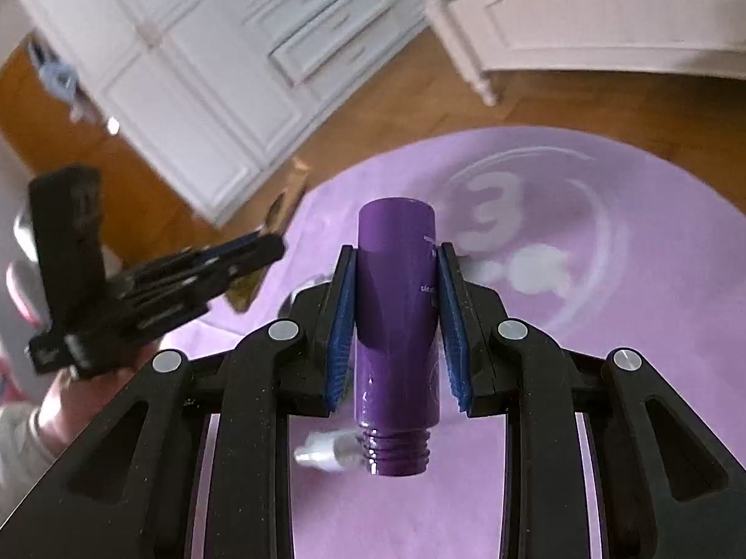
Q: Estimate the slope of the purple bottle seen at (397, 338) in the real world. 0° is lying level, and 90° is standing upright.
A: 20 deg
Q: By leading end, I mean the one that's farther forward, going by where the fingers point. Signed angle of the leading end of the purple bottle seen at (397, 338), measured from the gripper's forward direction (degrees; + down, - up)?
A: -47
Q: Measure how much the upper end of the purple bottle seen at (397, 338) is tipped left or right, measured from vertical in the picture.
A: 0 deg
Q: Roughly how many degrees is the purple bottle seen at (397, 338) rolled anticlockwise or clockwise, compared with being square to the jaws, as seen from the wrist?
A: clockwise by 1 deg
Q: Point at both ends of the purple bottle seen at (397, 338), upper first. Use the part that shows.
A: (397, 197) and (396, 477)
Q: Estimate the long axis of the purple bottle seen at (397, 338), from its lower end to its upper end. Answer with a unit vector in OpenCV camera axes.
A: x=0.02, y=-0.98, z=0.19
